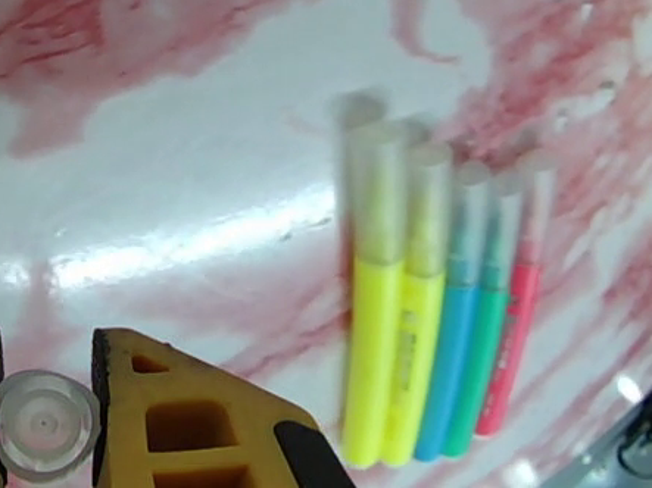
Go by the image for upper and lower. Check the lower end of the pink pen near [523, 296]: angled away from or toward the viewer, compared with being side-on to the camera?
Away.
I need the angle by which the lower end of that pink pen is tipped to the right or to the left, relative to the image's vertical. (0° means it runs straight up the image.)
12° left.
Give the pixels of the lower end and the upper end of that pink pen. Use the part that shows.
[485, 435] and [543, 152]
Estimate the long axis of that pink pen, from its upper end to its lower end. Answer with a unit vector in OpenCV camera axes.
x=0.06, y=0.85, z=0.52
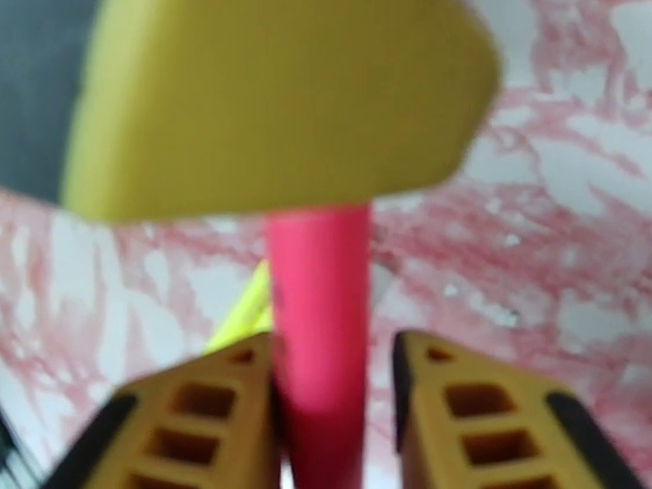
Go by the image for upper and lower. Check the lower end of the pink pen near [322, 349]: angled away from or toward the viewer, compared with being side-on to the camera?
Away.
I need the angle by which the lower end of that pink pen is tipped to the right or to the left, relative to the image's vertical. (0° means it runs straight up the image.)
1° right.
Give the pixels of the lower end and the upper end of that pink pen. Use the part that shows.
[325, 488] and [321, 204]
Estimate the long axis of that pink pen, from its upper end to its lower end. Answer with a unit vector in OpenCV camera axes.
x=0.00, y=0.96, z=0.28
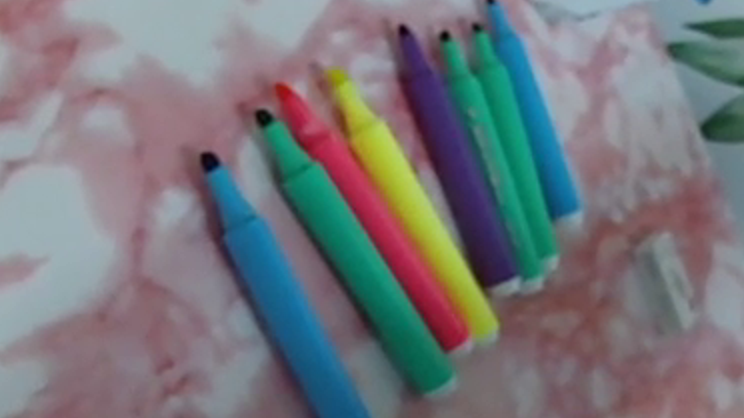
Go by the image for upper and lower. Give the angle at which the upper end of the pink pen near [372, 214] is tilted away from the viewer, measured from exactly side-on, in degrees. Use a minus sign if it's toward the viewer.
-14
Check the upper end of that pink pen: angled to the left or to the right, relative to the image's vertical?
Left.
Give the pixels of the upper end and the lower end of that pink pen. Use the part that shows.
[280, 82] and [465, 348]
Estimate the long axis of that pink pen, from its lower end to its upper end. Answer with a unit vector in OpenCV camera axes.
x=-0.56, y=-0.80, z=-0.22
